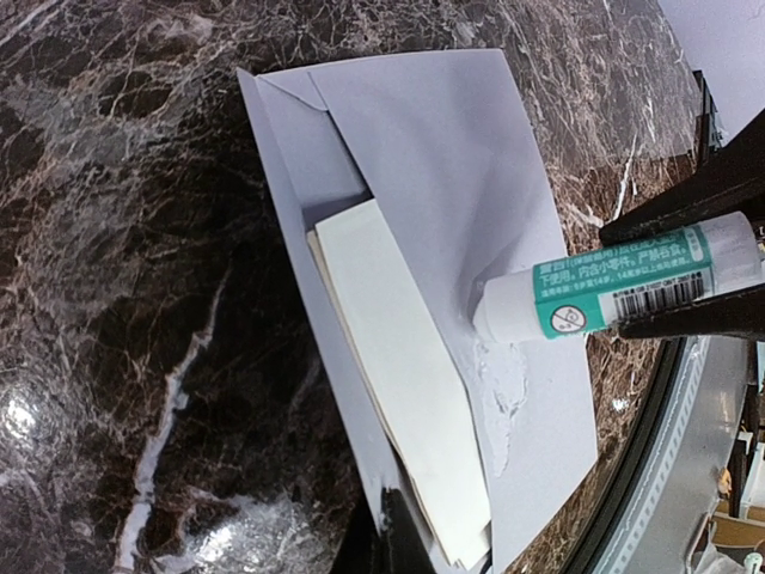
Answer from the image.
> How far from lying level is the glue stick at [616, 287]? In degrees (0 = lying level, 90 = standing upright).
66 degrees
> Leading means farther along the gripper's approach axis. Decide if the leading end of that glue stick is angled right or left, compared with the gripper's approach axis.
left
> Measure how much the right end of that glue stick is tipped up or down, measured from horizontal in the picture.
15 degrees up
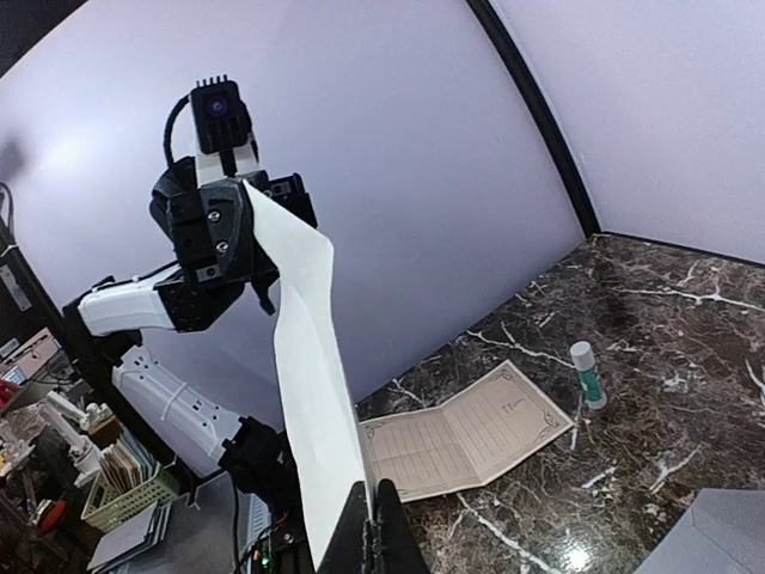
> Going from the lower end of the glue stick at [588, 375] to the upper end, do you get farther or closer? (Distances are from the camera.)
closer
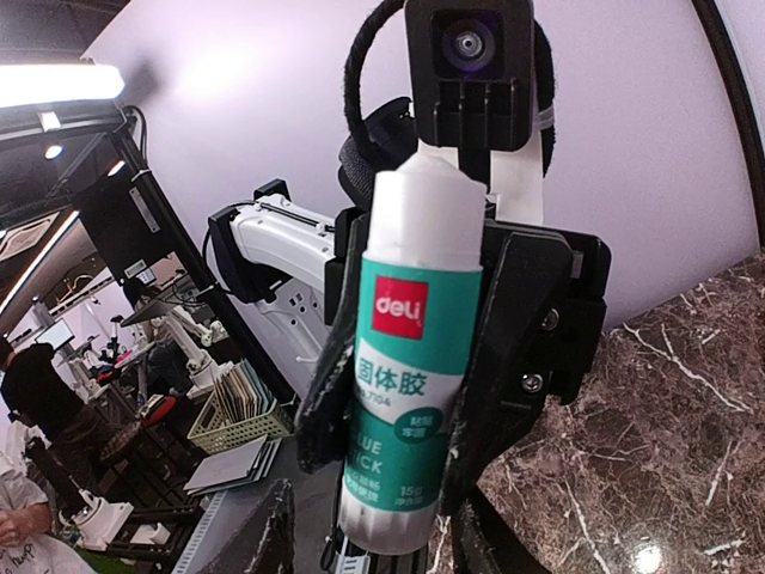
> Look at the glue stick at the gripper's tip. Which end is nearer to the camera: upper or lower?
upper
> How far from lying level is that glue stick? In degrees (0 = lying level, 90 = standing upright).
54 degrees
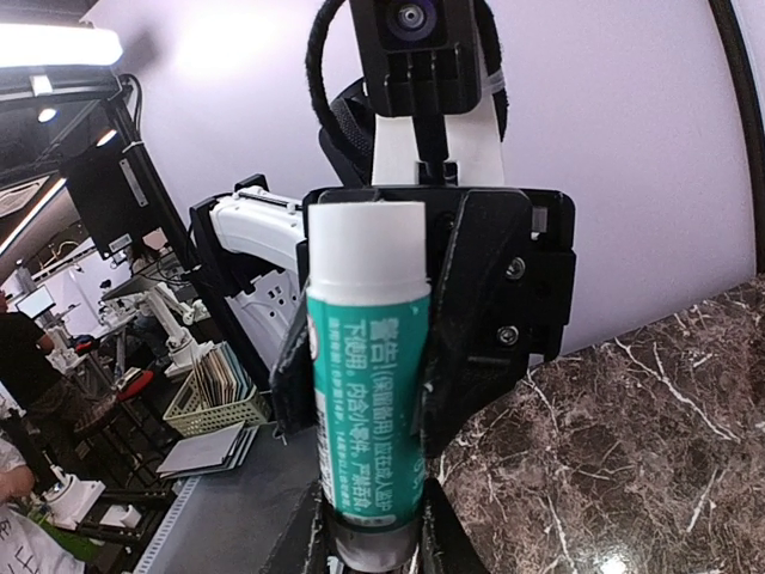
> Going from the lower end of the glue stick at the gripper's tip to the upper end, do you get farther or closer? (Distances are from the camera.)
closer
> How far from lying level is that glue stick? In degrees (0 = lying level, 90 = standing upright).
67 degrees
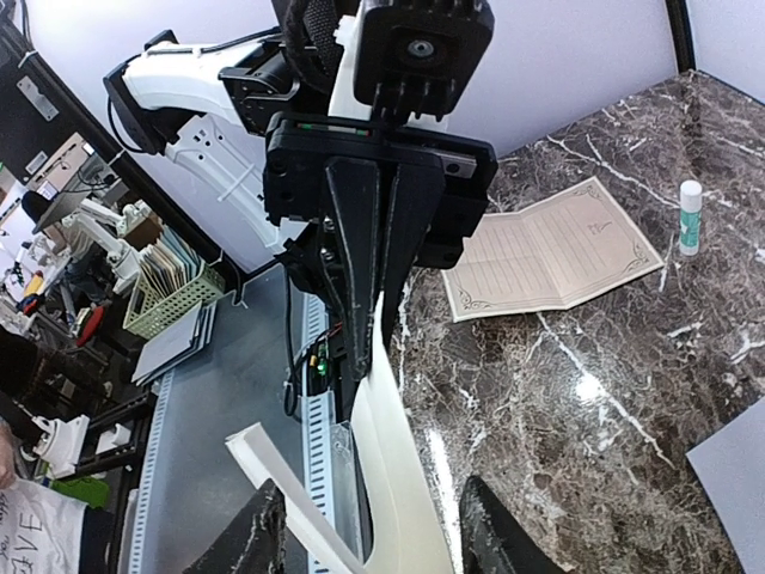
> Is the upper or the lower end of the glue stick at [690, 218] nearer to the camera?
upper
